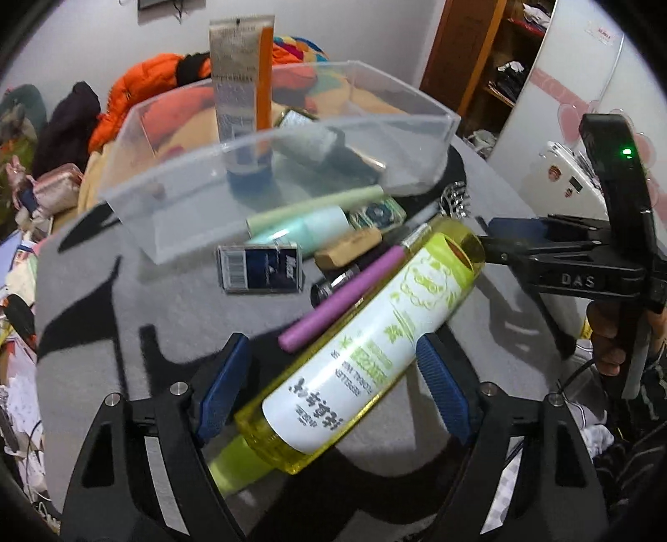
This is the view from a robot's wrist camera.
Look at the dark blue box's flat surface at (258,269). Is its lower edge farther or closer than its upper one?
farther
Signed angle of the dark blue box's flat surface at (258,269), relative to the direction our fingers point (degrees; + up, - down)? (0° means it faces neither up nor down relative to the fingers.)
-7
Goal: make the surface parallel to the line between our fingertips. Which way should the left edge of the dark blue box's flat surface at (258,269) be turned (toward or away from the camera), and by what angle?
turn it away from the camera by 8°
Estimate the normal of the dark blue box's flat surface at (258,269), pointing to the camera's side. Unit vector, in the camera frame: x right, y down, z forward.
[0.15, 0.38, -0.91]
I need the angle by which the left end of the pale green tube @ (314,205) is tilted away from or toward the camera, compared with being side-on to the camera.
toward the camera by 22°
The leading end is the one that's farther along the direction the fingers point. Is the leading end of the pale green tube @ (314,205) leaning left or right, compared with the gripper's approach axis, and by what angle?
right by 65°
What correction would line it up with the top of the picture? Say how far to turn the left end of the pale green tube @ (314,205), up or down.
turn it up by 13°
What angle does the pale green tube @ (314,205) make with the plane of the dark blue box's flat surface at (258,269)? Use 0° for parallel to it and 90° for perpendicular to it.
18°
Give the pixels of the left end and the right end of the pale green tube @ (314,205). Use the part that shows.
(246,223) and (383,191)
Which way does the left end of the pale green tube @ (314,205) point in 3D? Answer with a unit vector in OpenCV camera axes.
[-0.89, 0.31, -0.35]
